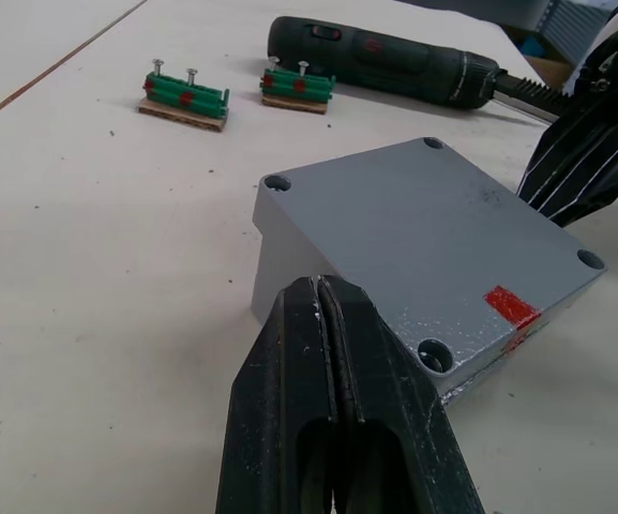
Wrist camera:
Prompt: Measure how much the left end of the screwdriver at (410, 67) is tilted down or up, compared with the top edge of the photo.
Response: Up by 13 degrees.

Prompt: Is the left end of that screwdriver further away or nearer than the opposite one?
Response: Nearer.

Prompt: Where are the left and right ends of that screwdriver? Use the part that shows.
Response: (269, 34) and (568, 104)

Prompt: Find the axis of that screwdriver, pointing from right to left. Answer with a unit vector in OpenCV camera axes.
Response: x=-0.97, y=-0.17, z=-0.17

